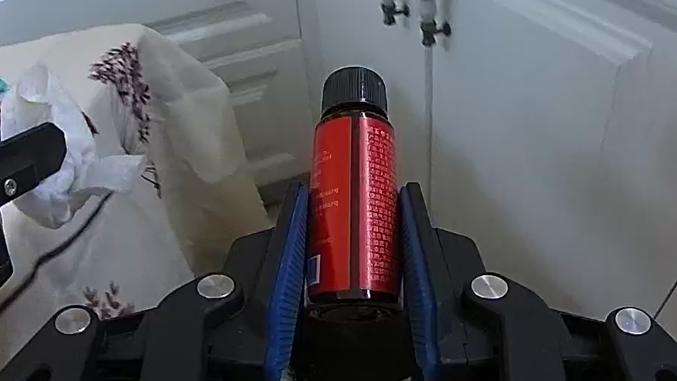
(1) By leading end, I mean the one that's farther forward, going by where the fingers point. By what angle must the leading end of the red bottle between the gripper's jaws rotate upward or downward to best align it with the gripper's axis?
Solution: turn it 32° downward
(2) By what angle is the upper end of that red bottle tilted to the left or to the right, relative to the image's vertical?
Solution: 2° to the right
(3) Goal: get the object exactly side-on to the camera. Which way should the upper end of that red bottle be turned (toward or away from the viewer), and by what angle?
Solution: turn it 32° toward the viewer
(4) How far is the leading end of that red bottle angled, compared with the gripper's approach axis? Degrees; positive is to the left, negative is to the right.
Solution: -2
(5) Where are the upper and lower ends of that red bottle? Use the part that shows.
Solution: (359, 66) and (349, 305)
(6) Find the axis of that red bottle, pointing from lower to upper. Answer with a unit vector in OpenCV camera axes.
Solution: (0.06, -0.87, 0.49)
